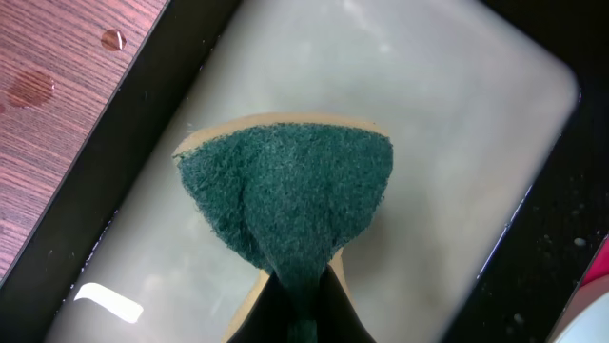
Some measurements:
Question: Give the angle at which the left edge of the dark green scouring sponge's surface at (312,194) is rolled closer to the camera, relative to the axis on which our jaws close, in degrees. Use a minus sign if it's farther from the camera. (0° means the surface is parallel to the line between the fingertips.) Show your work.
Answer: Normal (right, down, forward): (0.21, -0.01, -0.98)
Line between the fingertips: (1.00, 0.01, 0.00)
Result: 12

